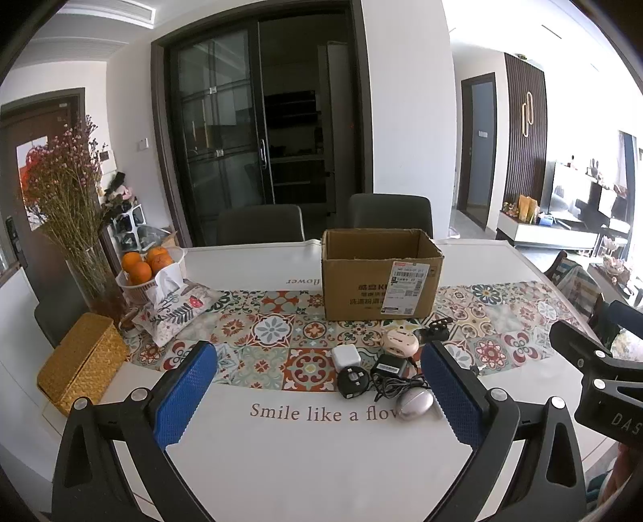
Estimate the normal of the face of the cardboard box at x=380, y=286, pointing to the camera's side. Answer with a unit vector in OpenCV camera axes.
x=-0.05, y=0.49, z=-0.87
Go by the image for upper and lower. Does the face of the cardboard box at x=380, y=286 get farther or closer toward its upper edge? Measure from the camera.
closer
